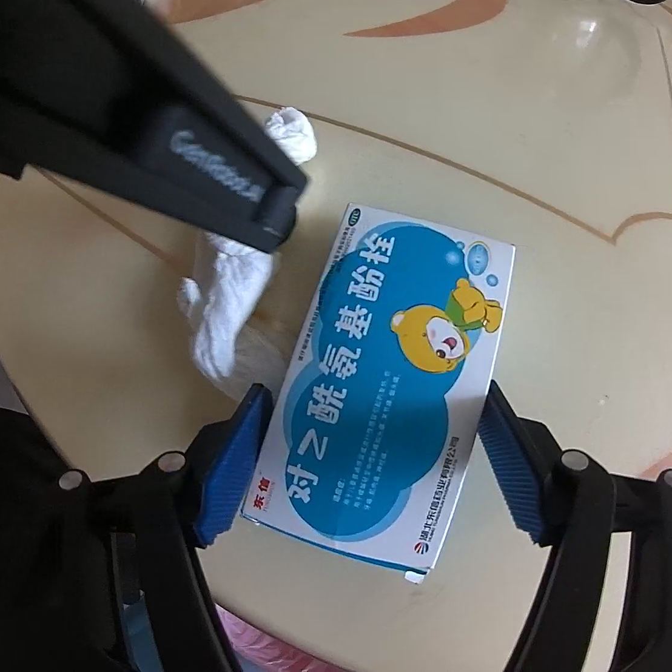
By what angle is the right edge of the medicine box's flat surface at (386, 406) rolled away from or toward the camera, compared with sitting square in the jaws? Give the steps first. Normal (right, down, forward): x=-0.12, y=-0.26, z=-0.96
Line between the fingertips: x=1.00, y=0.01, z=-0.09
Result: toward by 2 deg
